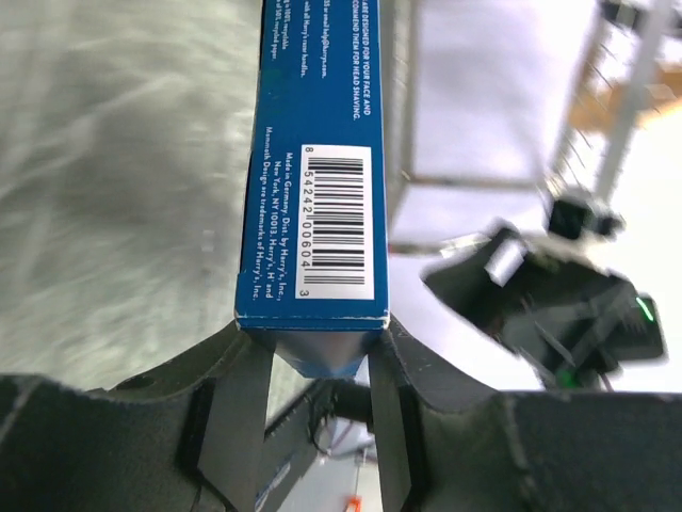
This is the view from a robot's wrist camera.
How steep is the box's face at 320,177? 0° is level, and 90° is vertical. 75°.
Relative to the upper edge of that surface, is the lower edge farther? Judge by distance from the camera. No.
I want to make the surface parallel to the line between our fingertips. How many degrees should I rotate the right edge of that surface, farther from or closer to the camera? Turn it 1° closer to the camera.
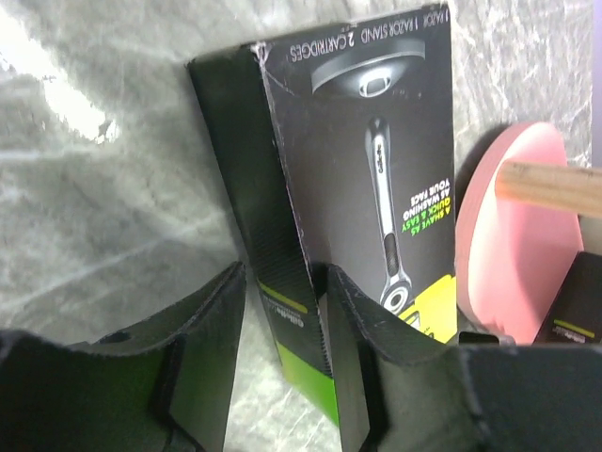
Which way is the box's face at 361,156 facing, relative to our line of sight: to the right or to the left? Right.
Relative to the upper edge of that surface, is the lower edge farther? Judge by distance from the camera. Yes.
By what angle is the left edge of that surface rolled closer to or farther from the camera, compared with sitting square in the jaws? 37° closer.
